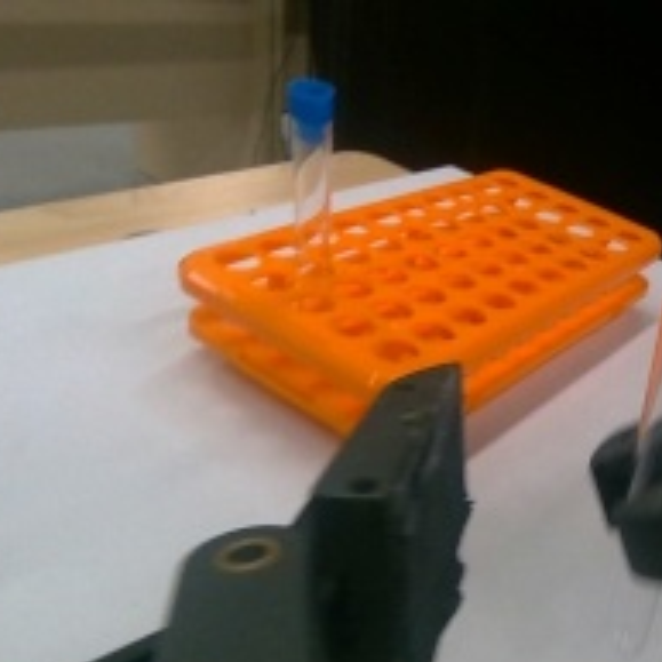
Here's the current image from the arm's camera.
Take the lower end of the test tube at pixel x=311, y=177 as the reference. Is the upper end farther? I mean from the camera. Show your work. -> Ends: upper x=309, y=79; lower x=313, y=269
Axis, lower to upper (right, down, forward): (0.01, -0.69, -0.72)
Result: No
